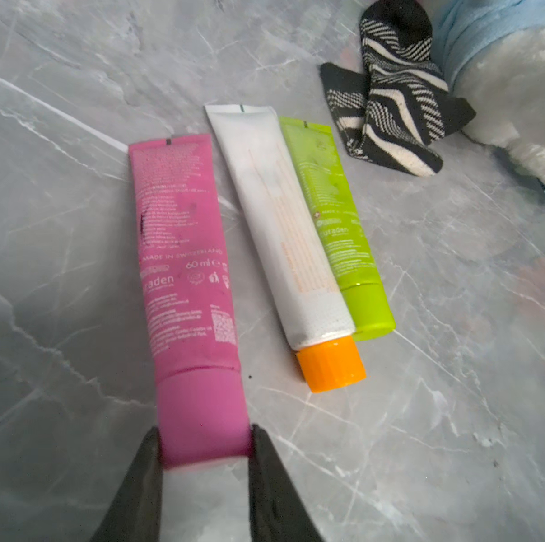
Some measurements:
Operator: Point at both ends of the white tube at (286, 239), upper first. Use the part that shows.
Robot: (233, 90) and (337, 387)
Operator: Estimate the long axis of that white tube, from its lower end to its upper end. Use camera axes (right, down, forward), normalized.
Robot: x=-0.30, y=-0.90, z=0.31
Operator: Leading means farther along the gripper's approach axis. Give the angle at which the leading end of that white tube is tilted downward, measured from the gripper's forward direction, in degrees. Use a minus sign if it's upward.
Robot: -41
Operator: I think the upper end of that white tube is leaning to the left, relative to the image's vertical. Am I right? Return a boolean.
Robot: true
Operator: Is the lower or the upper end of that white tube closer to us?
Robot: lower
